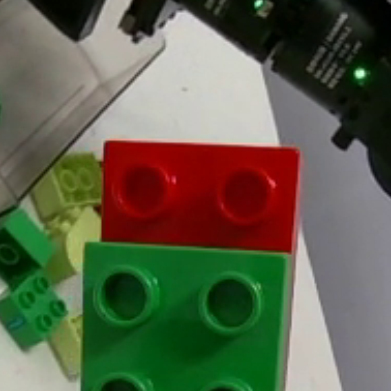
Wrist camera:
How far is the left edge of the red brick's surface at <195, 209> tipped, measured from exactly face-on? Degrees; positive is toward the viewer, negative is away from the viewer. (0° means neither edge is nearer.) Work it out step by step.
Normal (right, down, forward): (-0.10, -0.12, -0.99)
Result: -6

